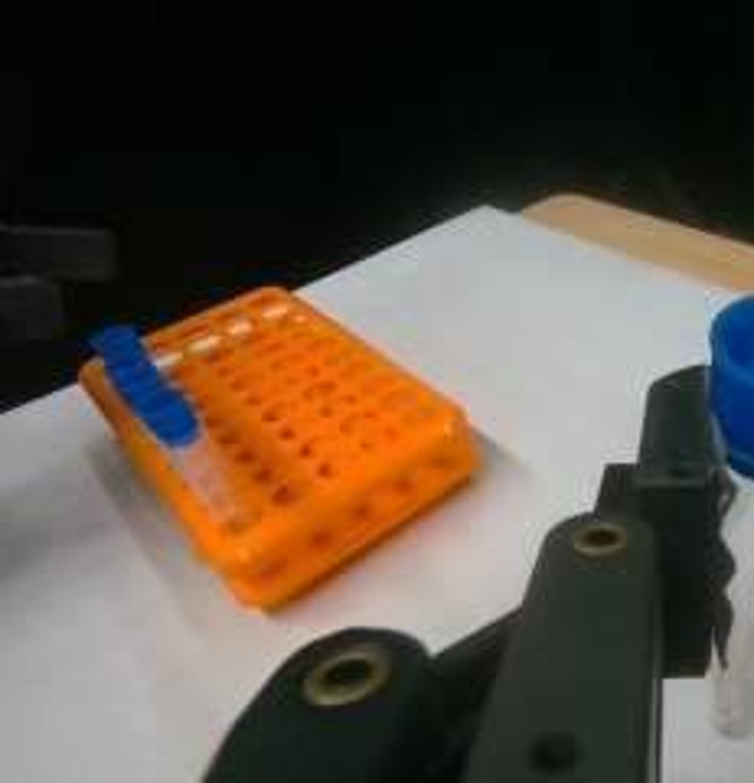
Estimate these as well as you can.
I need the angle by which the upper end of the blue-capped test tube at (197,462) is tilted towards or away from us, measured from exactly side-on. Towards us by 48°.
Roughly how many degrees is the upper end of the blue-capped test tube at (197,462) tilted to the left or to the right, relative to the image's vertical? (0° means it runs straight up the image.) To the left by 31°.
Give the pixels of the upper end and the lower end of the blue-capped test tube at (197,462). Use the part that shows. (155,391) and (237,531)
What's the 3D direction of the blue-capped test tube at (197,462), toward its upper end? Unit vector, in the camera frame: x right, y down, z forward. (-0.15, -0.67, -0.73)
